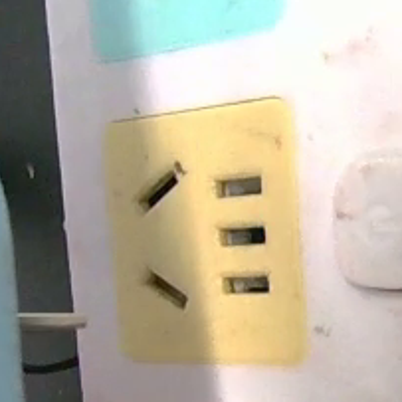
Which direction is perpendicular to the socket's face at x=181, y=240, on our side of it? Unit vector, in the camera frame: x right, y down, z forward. x=-0.74, y=-0.03, z=-0.68
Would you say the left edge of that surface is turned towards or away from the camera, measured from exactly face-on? away from the camera
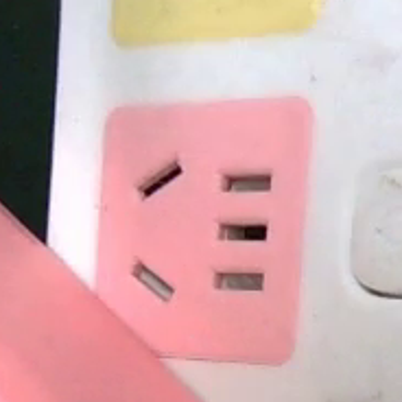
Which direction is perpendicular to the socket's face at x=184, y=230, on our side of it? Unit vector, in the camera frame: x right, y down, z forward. x=-0.63, y=-0.24, z=-0.74
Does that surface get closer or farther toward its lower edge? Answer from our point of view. closer
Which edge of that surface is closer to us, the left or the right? the right edge
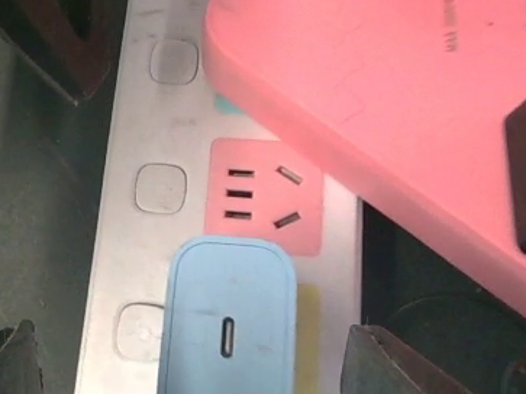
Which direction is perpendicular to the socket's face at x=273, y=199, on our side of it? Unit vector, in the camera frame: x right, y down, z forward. x=0.03, y=-0.21, z=-0.98
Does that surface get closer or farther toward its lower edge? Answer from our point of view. closer
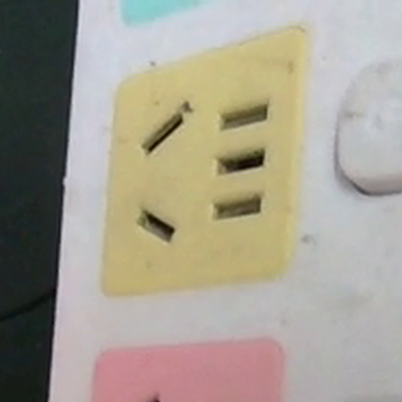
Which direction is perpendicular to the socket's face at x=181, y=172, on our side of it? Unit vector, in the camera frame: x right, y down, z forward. x=-0.49, y=-0.34, z=-0.80
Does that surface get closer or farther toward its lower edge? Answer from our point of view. closer
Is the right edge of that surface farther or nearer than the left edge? nearer
